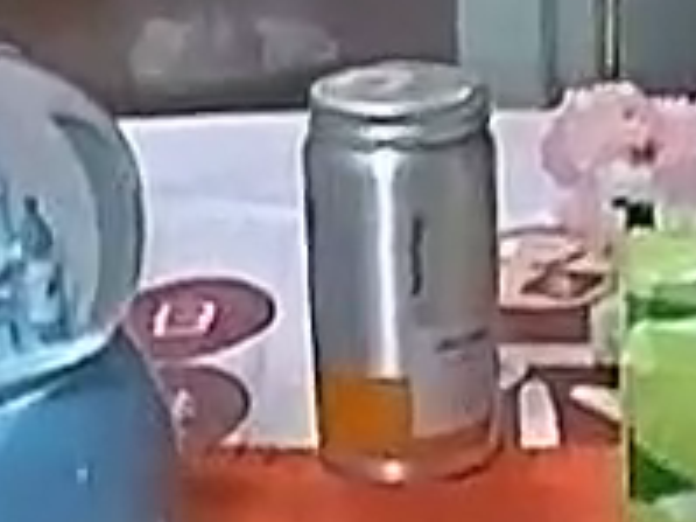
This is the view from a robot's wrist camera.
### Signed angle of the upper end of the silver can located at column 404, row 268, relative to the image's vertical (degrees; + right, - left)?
-3

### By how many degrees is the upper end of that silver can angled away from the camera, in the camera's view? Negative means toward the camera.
-17

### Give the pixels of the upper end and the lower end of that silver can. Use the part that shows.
column 393, row 60 and column 415, row 476

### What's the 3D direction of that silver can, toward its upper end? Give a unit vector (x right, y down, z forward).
x=-0.06, y=-0.95, z=-0.29

